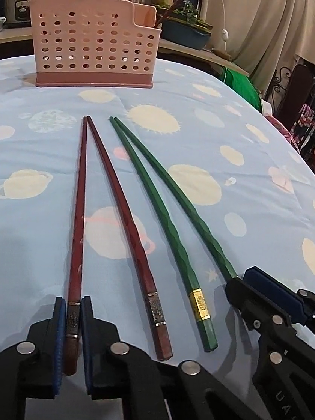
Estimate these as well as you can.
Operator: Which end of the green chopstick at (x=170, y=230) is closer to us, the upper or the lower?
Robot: The lower end.
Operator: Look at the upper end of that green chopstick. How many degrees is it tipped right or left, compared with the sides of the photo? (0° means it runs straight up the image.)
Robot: Left by 24 degrees.
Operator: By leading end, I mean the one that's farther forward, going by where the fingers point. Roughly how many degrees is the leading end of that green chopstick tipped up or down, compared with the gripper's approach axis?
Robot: Up by 44 degrees.
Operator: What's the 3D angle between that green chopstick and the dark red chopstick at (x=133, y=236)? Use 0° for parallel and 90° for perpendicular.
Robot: 1 degree.
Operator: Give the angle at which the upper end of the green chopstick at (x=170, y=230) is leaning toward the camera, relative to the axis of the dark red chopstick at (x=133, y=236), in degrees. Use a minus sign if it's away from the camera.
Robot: 1
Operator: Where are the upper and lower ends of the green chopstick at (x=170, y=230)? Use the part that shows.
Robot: (x=110, y=117) and (x=211, y=350)
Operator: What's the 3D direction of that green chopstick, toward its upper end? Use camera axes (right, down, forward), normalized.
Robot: (-0.36, -0.77, 0.52)
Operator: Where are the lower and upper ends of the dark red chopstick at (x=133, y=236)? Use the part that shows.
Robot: (x=166, y=359) and (x=87, y=116)
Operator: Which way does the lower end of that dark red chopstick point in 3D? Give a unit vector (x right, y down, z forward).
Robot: (0.34, 0.78, -0.53)
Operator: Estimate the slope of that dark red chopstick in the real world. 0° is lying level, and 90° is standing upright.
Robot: 1 degree.
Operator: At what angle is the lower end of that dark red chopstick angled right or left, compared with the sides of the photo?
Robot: Right by 18 degrees.
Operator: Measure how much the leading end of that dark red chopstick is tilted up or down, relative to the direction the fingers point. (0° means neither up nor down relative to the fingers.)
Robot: Up by 44 degrees.
